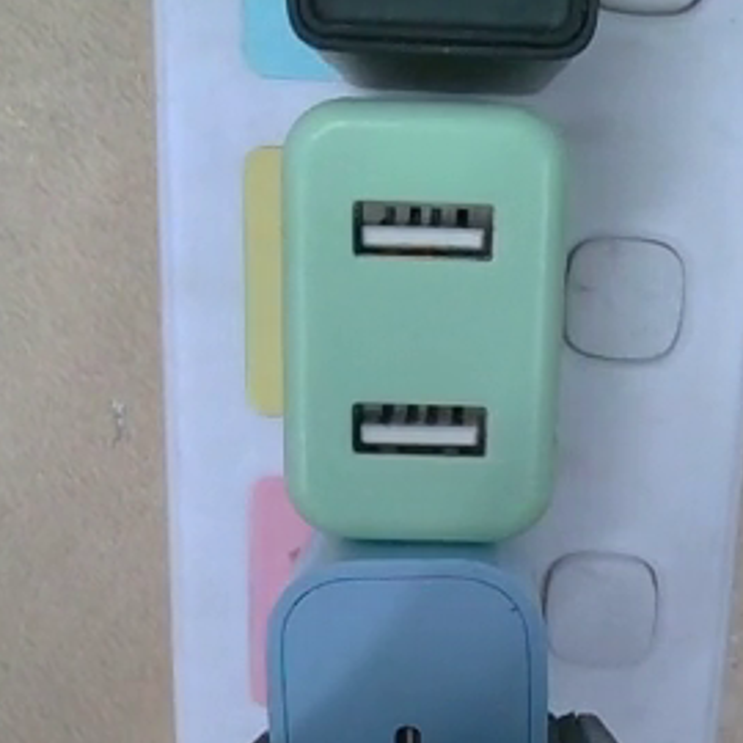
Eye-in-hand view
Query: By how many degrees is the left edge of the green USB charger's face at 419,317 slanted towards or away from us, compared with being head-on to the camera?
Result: 3° towards
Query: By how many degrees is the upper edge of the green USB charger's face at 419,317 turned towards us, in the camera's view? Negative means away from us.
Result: 1
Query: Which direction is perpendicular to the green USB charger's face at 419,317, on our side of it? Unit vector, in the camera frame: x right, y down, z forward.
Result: x=0.02, y=0.07, z=-1.00
